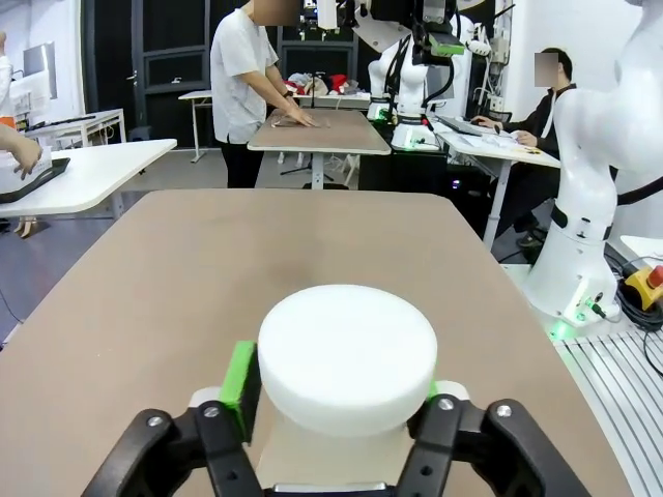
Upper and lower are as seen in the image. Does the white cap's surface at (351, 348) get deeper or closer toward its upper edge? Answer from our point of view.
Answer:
deeper
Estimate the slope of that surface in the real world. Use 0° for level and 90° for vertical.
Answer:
4 degrees
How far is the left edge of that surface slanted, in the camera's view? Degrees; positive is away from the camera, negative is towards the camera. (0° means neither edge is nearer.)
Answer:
0
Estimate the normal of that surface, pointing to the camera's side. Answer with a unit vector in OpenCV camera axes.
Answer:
[-0.03, -0.87, -0.50]
